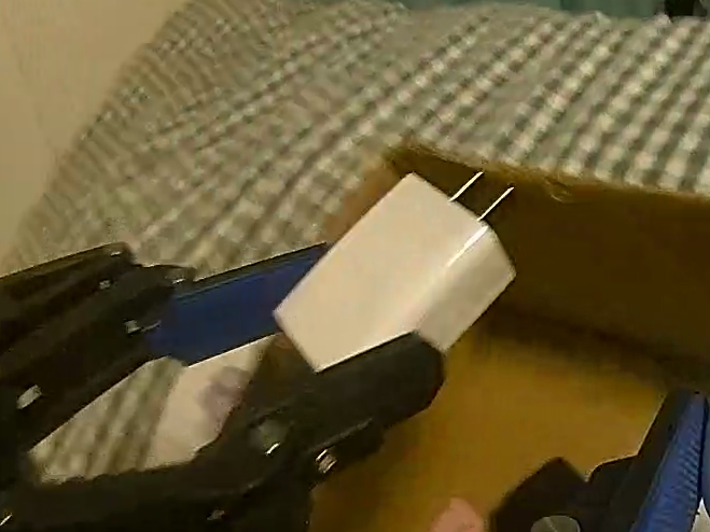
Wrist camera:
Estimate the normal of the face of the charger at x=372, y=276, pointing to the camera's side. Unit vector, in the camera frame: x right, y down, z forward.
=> x=-0.50, y=-0.55, z=-0.66
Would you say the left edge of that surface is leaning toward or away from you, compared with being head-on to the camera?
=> Away
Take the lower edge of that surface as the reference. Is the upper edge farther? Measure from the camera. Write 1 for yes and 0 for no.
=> 1
